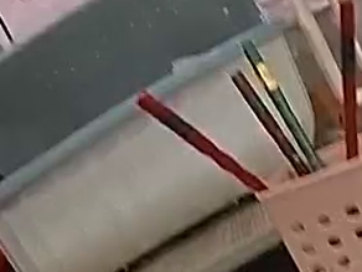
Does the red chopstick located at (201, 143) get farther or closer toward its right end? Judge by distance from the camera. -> farther
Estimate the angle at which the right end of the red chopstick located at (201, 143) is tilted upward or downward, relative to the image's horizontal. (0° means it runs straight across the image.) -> down by 38 deg
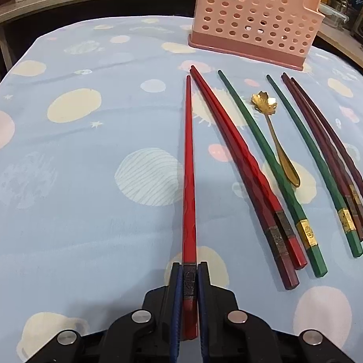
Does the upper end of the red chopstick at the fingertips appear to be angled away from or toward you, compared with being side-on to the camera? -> away
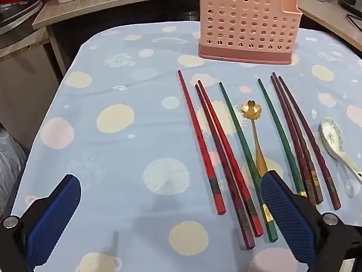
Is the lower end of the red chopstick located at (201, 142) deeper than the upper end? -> nope
